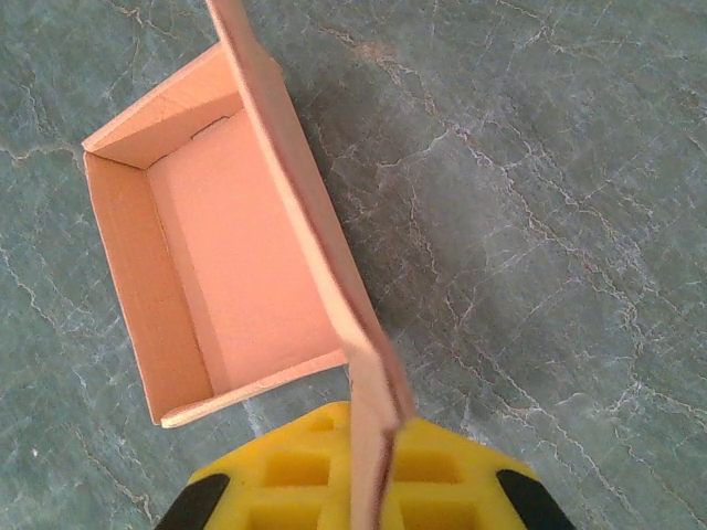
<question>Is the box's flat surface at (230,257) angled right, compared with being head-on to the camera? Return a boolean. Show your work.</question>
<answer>Normal (right, down, forward): x=-0.26, y=-0.04, z=-0.97
Result: False</answer>
